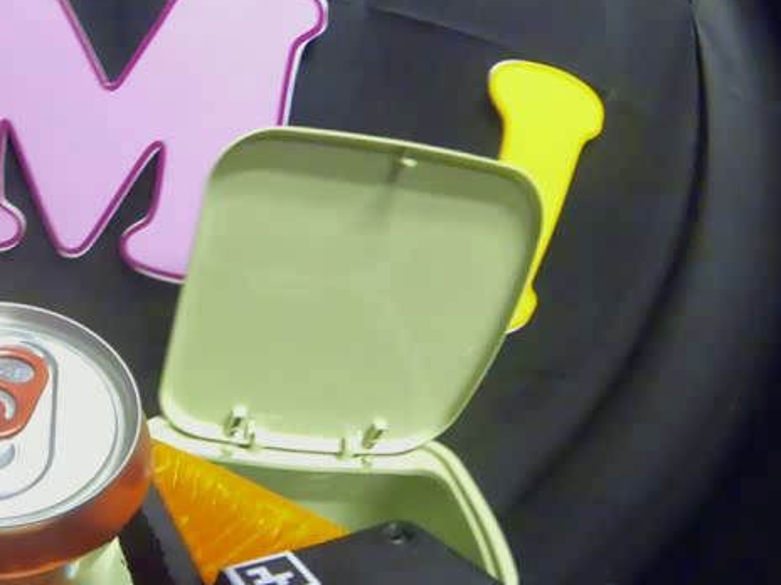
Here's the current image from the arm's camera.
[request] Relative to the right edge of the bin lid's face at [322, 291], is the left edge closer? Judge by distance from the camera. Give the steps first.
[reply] Normal (right, down, forward): (0.29, 0.39, -0.88)
Result: yes
